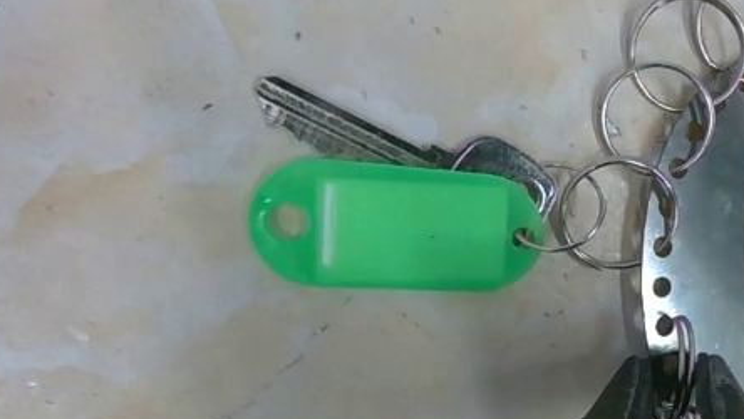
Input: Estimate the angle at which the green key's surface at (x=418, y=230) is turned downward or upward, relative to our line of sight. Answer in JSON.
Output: {"direction": "down", "degrees": 3}
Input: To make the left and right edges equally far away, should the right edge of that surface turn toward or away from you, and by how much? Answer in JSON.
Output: {"turn": "toward", "degrees": 3}
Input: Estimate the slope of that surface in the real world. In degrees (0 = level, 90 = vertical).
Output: 2°
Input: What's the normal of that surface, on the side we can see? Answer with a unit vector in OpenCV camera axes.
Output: x=0.00, y=0.02, z=-1.00
